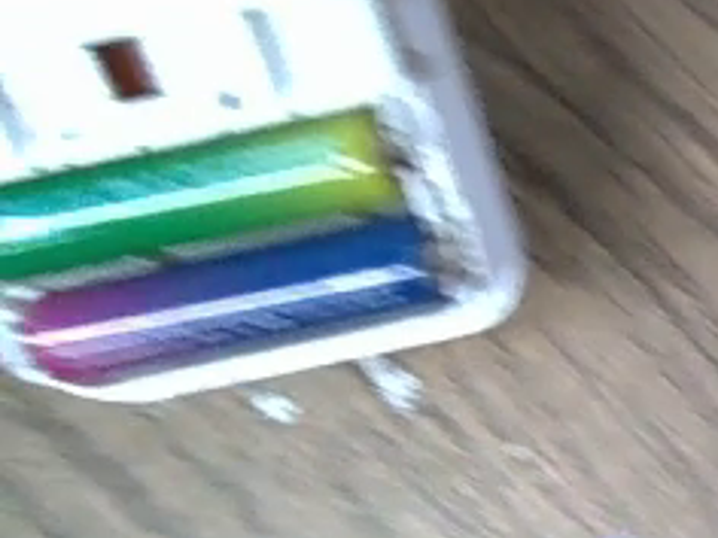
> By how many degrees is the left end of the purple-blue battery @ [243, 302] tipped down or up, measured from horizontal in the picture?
13 degrees down
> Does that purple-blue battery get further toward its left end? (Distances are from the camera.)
yes
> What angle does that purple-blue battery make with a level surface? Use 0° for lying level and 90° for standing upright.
8 degrees
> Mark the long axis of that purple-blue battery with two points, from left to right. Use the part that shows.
[27, 353] and [430, 257]
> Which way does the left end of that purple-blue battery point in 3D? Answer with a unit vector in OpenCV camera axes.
[-0.88, 0.26, 0.39]
